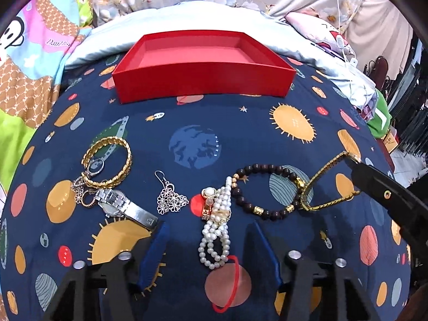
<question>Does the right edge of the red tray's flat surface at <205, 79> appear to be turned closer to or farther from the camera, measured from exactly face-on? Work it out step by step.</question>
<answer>Normal (right, down, forward): [0.17, 0.83, -0.54]
Result: Farther from the camera</answer>
